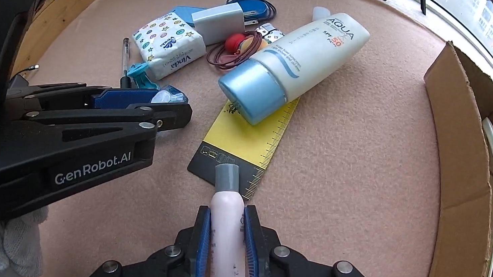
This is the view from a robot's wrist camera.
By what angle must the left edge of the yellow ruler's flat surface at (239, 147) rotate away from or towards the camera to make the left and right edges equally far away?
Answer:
Turn it towards the camera by 6 degrees
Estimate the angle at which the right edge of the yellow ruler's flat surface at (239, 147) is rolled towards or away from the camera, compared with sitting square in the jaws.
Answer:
Towards the camera by 9 degrees
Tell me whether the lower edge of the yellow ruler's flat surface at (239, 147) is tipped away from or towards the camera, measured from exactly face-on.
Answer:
Towards the camera
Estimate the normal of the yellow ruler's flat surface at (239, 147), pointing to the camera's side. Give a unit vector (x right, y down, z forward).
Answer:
(-0.07, -0.44, -0.90)
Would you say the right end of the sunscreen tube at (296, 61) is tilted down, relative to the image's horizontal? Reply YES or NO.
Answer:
NO
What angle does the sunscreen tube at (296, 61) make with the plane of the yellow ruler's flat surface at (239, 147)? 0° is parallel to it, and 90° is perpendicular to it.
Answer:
7 degrees
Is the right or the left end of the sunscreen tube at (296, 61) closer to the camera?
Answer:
The left end
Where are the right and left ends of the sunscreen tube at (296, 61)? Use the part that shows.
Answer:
(360, 20) and (234, 106)
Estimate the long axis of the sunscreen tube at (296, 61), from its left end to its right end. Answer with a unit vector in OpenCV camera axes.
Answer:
(0.78, -0.61, 0.11)
